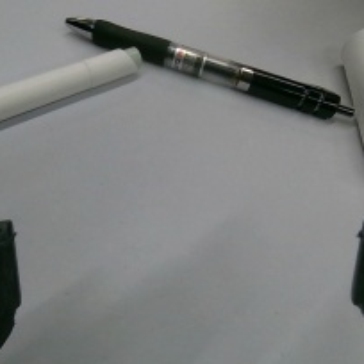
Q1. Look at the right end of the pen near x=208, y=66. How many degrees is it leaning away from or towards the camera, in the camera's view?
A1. towards by 2 deg

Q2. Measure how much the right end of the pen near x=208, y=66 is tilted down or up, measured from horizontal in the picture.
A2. down by 18 deg

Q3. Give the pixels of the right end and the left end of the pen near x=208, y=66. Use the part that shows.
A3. x=352, y=114 and x=66, y=20

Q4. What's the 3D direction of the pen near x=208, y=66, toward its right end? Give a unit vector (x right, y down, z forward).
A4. [0.94, 0.33, 0.00]

